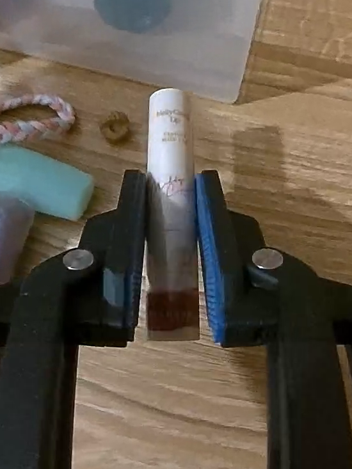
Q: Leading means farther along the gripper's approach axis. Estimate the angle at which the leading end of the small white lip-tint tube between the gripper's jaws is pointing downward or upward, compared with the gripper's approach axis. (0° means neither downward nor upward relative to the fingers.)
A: Up by 35°
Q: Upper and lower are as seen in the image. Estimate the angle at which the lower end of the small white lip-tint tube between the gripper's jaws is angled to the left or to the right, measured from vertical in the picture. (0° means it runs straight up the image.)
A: Right by 1°
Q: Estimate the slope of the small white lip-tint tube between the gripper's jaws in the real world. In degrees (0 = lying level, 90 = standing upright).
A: 1°
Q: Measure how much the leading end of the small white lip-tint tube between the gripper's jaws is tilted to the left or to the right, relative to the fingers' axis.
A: Left by 1°
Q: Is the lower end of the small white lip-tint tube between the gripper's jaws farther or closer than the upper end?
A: Closer
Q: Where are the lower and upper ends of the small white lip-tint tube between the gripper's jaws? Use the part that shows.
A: (172, 341) and (167, 88)
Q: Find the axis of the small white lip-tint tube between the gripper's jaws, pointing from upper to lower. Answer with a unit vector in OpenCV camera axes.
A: (0.03, 0.95, -0.32)
